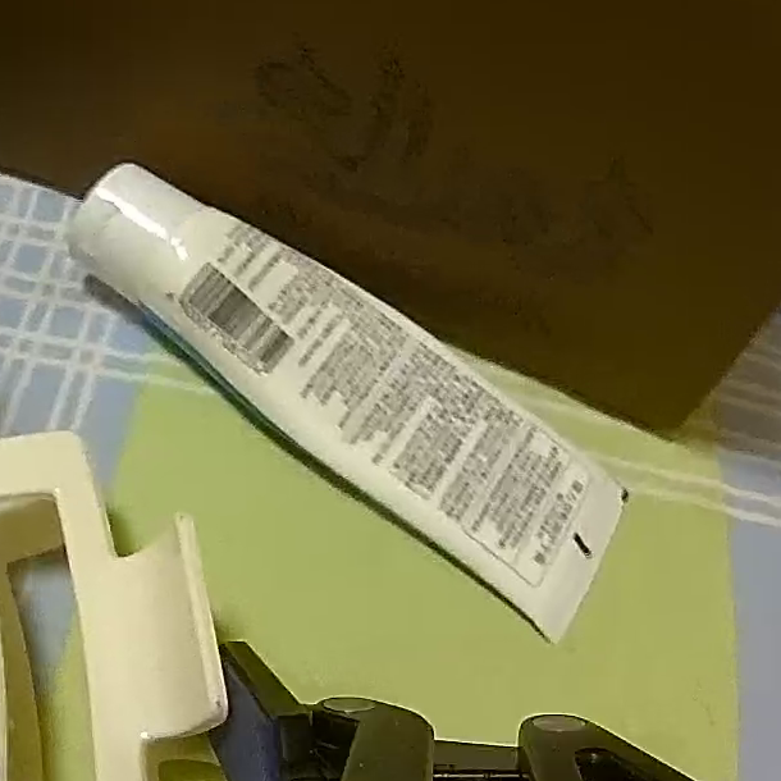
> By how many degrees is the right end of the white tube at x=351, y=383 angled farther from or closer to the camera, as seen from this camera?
Farther by 2 degrees.
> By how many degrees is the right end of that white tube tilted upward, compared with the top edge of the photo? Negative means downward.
-36
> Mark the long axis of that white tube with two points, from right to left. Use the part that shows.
x=608, y=580 and x=83, y=198
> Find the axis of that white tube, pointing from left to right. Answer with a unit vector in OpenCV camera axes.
x=0.81, y=0.58, z=0.07
